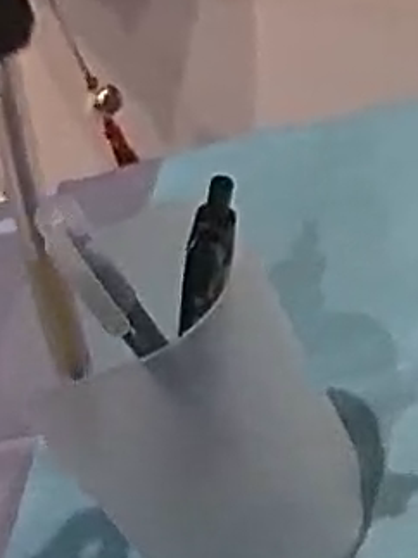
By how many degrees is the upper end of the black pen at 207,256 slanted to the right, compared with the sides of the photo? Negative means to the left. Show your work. Ends: upper 225,177; lower 190,336
Result: 12
